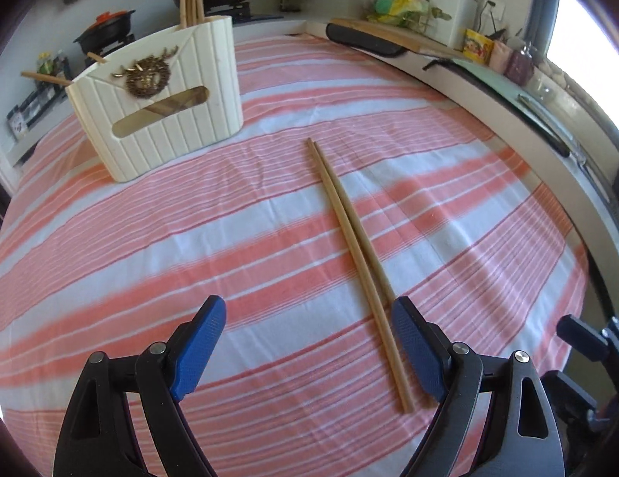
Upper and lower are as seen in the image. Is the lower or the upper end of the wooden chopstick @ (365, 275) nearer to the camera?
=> The lower end.
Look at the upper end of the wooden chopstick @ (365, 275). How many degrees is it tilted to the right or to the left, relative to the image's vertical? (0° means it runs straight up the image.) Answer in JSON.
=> {"direction": "left", "degrees": 20}
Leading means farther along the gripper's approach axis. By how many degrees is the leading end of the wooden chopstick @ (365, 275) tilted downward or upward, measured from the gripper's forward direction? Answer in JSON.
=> {"direction": "up", "degrees": 42}
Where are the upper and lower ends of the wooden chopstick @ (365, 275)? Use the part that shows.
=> (309, 138) and (410, 412)
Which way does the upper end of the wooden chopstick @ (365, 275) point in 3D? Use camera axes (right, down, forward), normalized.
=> (-0.24, -0.83, 0.50)
